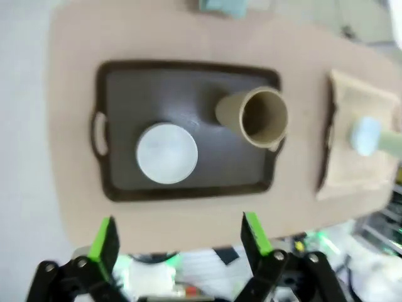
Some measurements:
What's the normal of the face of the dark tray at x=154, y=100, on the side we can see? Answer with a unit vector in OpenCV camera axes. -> [0.22, 0.22, -0.95]
